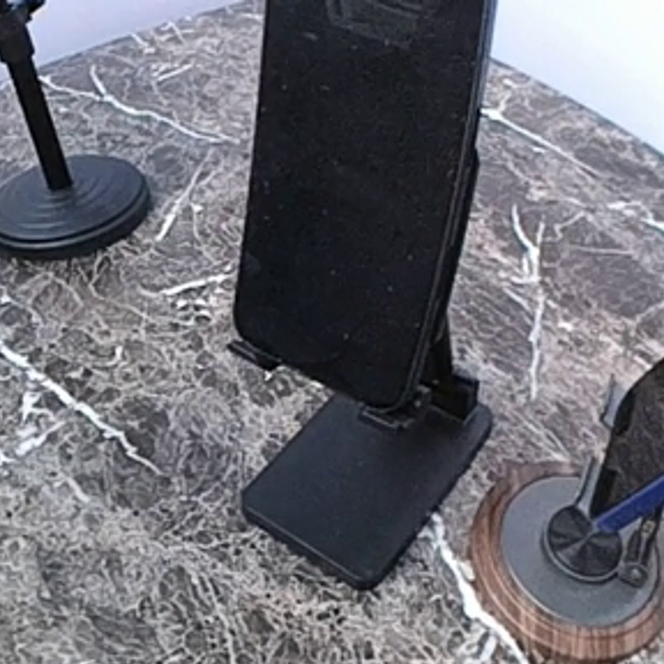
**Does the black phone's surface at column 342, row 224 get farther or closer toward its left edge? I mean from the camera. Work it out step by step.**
Normal (right, down, forward): (-0.44, 0.26, -0.86)
Result: farther

